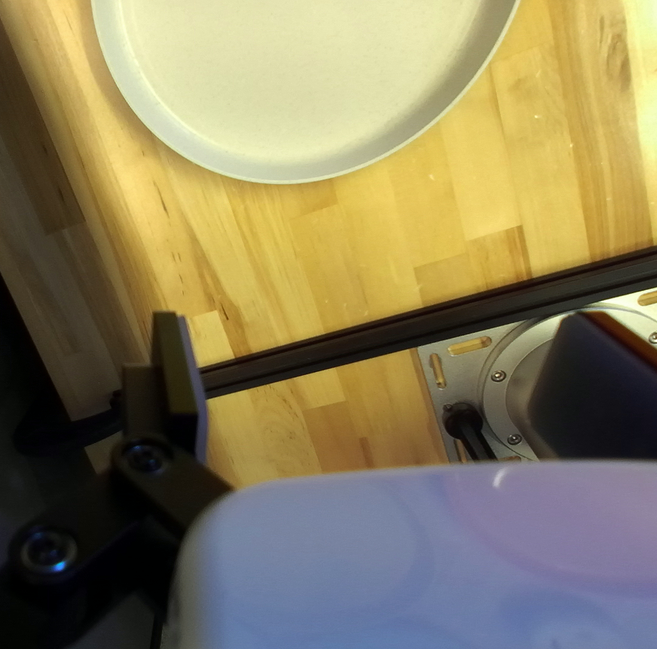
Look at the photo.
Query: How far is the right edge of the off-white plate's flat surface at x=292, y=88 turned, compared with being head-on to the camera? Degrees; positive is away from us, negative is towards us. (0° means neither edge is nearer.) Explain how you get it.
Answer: Normal (right, down, forward): (0.12, 0.39, -0.91)
Result: 4
